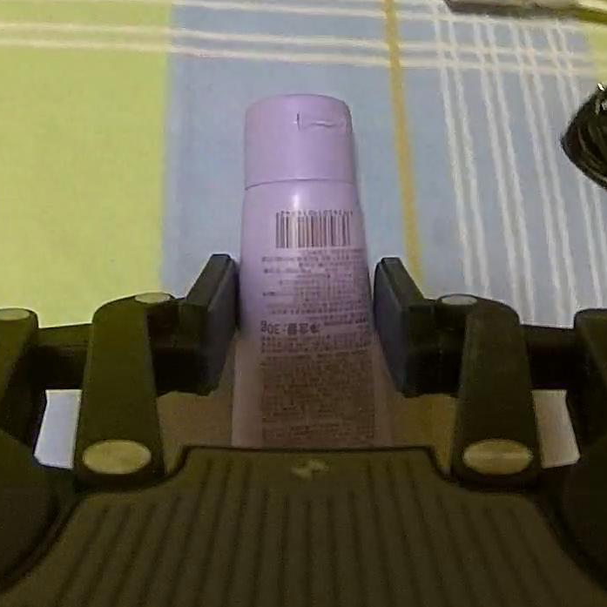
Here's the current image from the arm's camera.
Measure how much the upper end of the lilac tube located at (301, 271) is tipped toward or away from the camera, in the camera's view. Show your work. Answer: Ends: upper (300, 94); lower (303, 447)
Axis, lower to upper (right, down, forward): x=-0.01, y=-0.99, z=0.10
Result: away by 9 degrees
